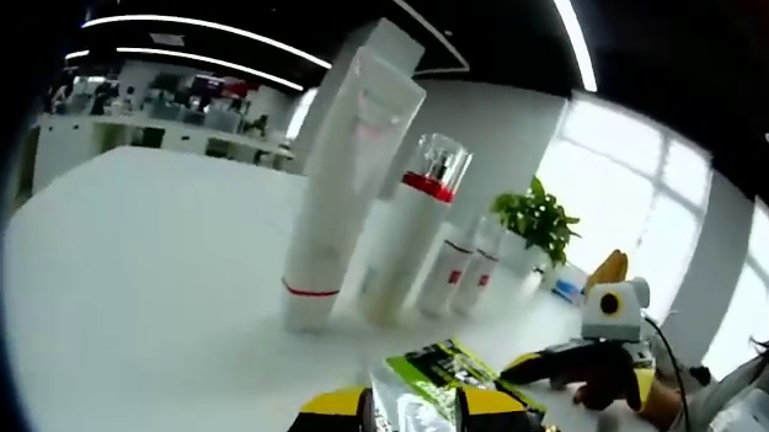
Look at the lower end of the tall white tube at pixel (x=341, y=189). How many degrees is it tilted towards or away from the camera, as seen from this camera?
away by 7°
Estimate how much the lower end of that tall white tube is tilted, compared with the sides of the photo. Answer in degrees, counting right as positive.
-19
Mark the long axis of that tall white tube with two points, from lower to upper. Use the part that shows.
(x=303, y=331) and (x=397, y=55)
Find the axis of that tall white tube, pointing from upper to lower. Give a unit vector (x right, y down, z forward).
(-0.33, 0.93, 0.13)
